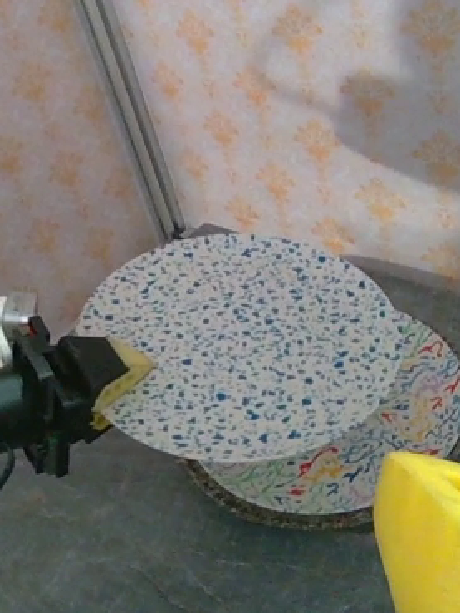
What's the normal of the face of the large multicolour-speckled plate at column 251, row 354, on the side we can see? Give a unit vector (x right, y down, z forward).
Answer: x=-0.04, y=-0.75, z=-0.66
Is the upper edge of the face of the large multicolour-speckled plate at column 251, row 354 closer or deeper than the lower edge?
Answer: Deeper
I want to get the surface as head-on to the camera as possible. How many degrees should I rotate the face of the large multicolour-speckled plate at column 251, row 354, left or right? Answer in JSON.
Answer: {"turn": "right", "degrees": 1}
